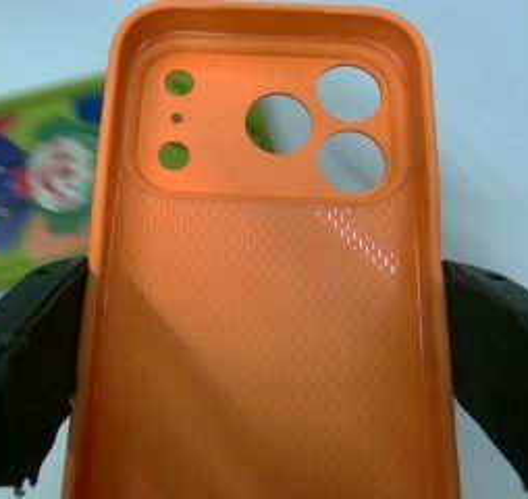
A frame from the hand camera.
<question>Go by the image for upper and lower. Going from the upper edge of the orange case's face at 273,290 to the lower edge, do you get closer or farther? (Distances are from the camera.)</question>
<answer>closer</answer>
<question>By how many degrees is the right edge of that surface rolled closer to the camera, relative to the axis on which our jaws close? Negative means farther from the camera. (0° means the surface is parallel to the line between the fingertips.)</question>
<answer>1</answer>
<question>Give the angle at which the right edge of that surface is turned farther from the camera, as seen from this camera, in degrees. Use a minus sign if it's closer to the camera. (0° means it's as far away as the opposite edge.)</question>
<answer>6</answer>
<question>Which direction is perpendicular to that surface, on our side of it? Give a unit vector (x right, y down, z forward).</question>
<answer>[0.08, -0.23, -0.97]</answer>
